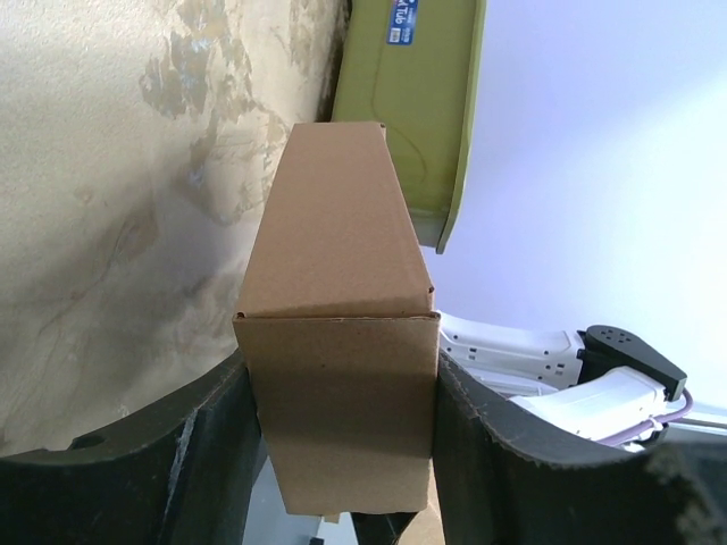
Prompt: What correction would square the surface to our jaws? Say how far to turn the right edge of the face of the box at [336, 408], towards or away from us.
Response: turn it 2 degrees away from us

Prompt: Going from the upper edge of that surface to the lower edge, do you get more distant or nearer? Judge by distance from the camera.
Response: more distant

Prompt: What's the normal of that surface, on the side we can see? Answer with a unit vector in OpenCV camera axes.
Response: (-0.04, 0.55, -0.83)

